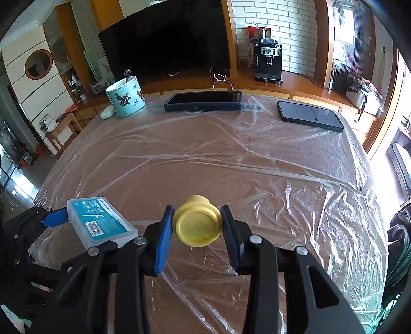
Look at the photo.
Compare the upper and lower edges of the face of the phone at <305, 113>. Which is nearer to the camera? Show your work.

Normal (right, down, forward): x=-0.13, y=-0.64, z=-0.76
Result: Lower

